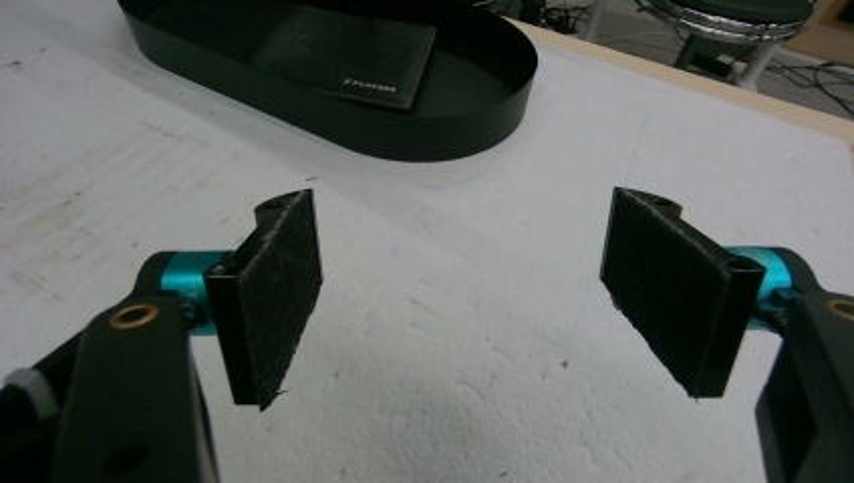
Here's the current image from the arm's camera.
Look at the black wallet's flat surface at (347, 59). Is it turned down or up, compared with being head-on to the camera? Up.
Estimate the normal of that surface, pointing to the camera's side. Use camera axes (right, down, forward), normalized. [0.07, -0.59, -0.80]
